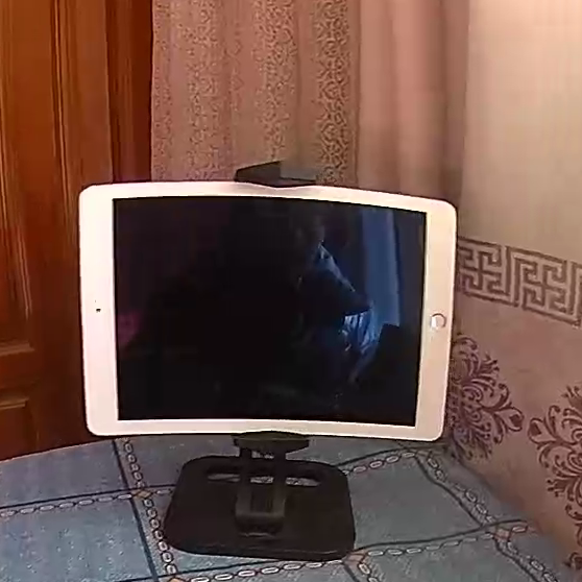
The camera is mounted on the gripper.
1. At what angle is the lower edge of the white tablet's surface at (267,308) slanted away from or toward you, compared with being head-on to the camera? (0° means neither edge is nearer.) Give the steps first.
Normal (right, down, forward): [0.13, -0.01, -0.99]
Result: away by 1°
